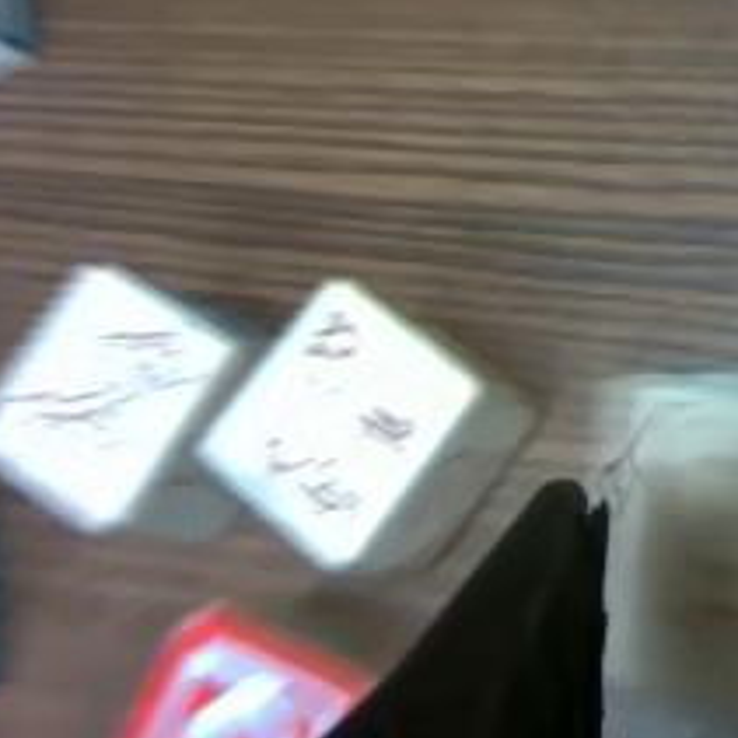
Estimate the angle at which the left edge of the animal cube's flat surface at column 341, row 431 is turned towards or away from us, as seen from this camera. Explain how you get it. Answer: Normal (right, down, forward): [-0.43, -0.18, -0.88]
Result: away by 27 degrees
